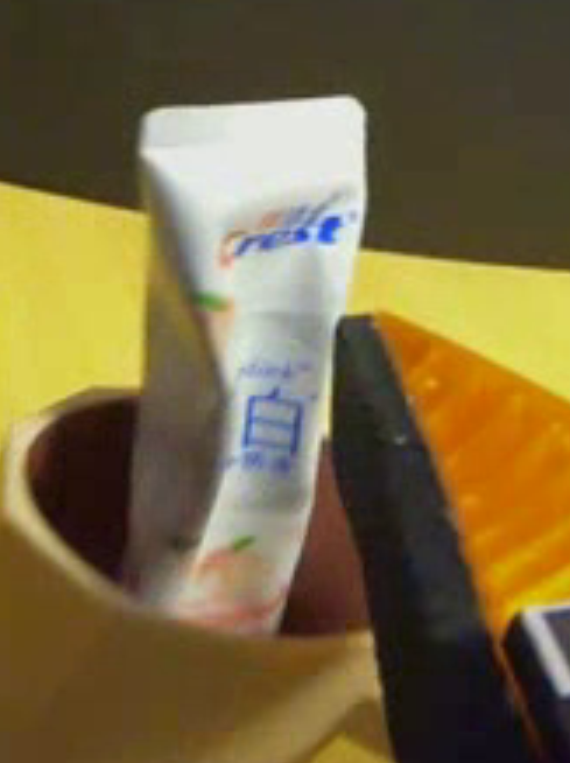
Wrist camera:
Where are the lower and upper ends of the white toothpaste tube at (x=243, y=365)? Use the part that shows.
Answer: (x=199, y=632) and (x=279, y=92)
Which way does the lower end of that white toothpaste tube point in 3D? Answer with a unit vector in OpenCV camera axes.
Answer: [-0.11, 0.85, 0.52]
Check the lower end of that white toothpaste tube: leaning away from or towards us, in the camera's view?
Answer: Away from us.
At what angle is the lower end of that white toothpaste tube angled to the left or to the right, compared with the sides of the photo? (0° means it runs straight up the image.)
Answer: 8° to the left.
